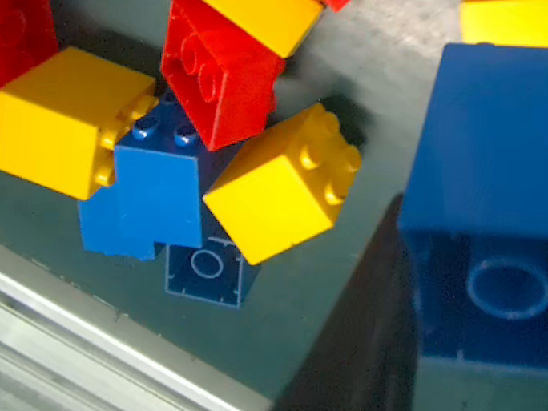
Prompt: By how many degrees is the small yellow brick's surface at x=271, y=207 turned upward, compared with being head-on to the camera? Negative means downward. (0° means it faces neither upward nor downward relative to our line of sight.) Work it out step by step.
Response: Normal (right, down, forward): x=-0.36, y=0.61, z=-0.70
Result: -41

